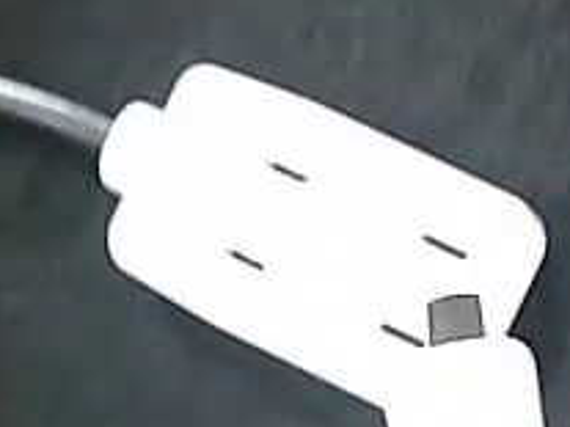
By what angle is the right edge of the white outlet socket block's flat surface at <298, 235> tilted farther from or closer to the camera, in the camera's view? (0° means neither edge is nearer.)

15° closer to the camera.

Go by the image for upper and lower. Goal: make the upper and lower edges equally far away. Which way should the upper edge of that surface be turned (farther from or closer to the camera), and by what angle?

Turn it 7° closer to the camera.

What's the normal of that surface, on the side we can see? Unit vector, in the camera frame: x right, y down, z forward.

(-0.27, -0.13, -0.95)

